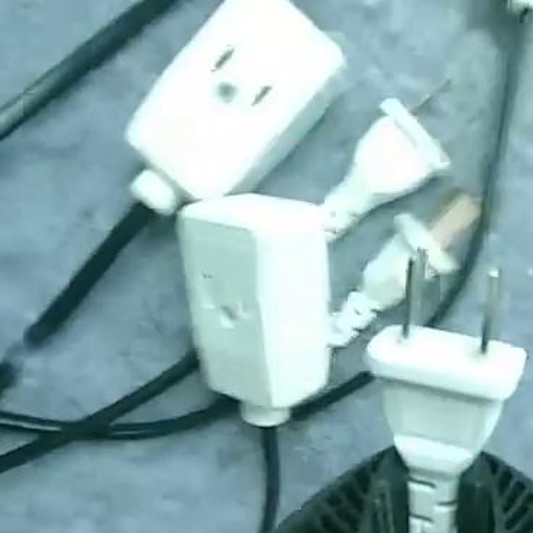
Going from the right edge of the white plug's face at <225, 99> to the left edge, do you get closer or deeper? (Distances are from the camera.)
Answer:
deeper
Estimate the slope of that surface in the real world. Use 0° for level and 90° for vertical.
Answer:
5 degrees
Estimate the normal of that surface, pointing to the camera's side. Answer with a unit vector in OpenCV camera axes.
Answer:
x=-0.12, y=0.04, z=-0.99
